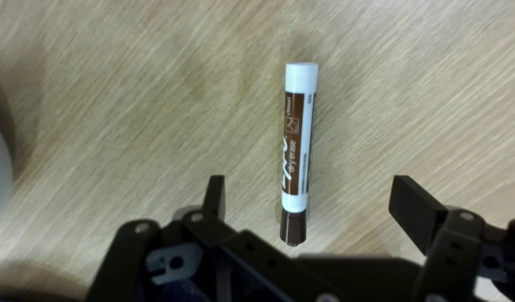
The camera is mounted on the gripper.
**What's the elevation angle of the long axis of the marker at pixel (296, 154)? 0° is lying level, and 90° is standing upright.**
1 deg

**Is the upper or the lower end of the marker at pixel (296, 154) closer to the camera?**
upper

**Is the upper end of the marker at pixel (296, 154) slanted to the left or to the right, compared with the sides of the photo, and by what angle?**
right by 3 deg

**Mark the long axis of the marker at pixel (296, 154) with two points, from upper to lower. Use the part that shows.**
(301, 62) and (291, 246)

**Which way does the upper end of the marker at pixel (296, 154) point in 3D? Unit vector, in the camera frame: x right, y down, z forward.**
(0.00, -0.93, -0.37)

